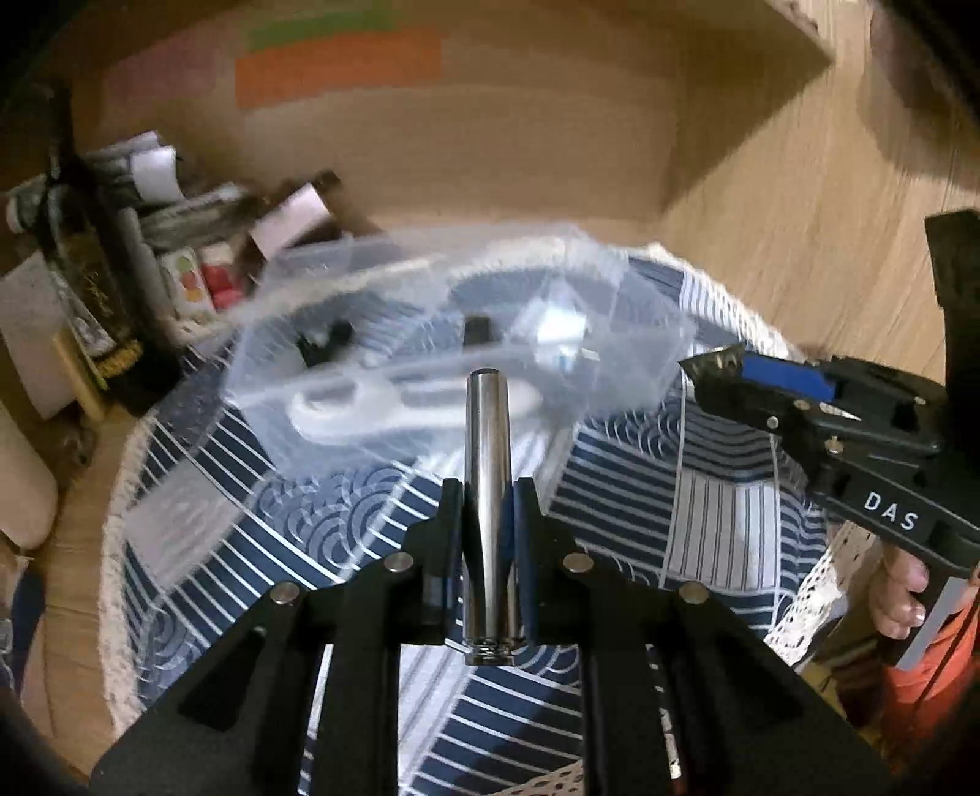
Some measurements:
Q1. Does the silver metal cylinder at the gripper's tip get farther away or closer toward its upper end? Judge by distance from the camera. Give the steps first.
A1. Ends: upper (486, 369); lower (492, 665)
Axis, lower to upper (right, down, forward): x=-0.02, y=-0.82, z=0.58
Result: farther away

